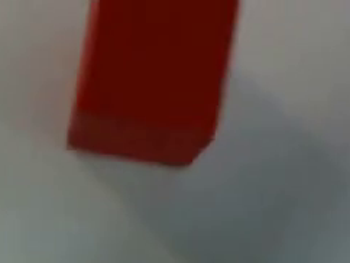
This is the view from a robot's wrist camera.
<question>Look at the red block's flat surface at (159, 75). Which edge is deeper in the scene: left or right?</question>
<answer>The right edge.</answer>
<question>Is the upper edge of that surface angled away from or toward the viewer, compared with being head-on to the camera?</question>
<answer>Away from the viewer.</answer>
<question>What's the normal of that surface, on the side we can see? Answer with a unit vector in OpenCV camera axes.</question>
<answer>(0.20, -0.19, -0.96)</answer>
